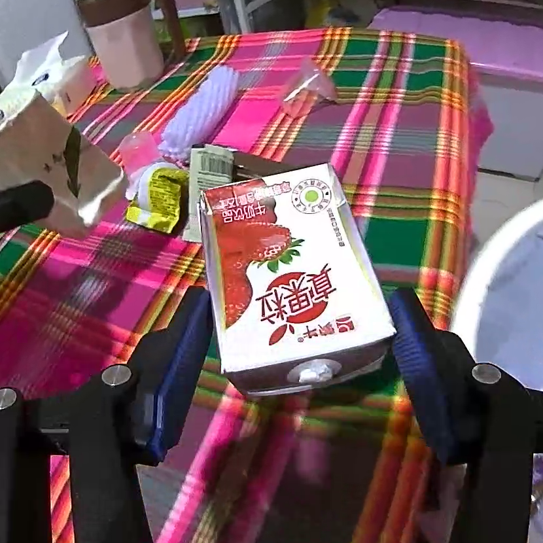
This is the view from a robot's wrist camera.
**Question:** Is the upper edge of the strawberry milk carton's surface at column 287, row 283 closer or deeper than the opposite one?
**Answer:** deeper

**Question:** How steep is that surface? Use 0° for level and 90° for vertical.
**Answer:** 5 deg

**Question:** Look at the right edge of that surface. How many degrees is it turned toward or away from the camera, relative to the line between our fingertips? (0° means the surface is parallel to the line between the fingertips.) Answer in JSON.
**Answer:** {"direction": "toward", "degrees": 6}

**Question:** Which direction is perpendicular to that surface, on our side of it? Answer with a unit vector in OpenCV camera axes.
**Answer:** [-0.14, -0.54, -0.83]

